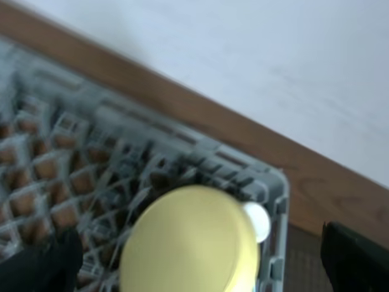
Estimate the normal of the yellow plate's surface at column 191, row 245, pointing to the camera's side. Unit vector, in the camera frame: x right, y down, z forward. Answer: [-0.43, -0.57, -0.70]
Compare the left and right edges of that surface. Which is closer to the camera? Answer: Right
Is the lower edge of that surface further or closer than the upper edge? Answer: Closer
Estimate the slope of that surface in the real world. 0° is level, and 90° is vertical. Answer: 50 deg
